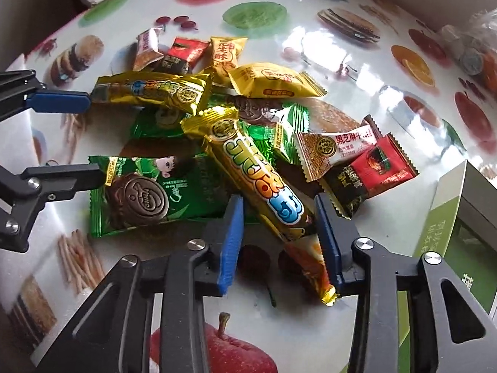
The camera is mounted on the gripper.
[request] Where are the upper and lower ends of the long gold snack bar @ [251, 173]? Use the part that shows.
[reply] [199, 106] and [305, 238]
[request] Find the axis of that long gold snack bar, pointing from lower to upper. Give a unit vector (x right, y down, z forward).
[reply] x=-0.62, y=-0.77, z=0.14
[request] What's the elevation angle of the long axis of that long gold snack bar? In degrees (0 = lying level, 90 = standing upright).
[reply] 7 degrees
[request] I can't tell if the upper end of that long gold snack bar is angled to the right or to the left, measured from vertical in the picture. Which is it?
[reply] to the left
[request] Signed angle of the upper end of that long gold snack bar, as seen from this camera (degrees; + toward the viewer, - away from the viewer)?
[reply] -11
